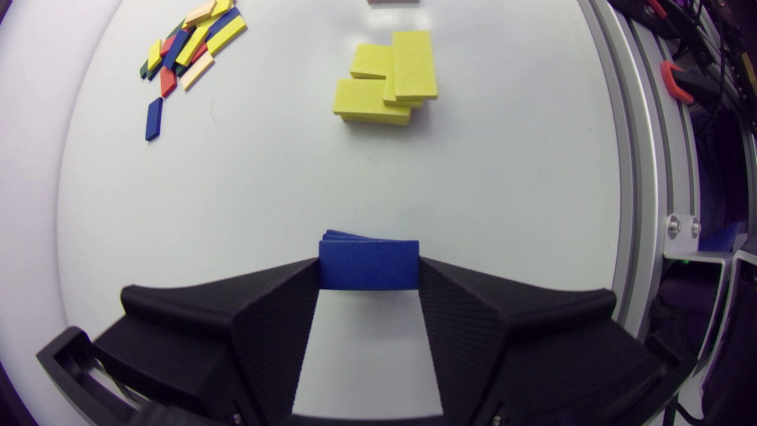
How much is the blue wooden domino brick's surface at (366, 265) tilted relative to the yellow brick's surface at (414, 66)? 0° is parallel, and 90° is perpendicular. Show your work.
Normal (right, down, forward): x=0.01, y=-0.14, z=-0.99
Other normal: x=-0.16, y=-0.02, z=-0.99
Result: 12 degrees
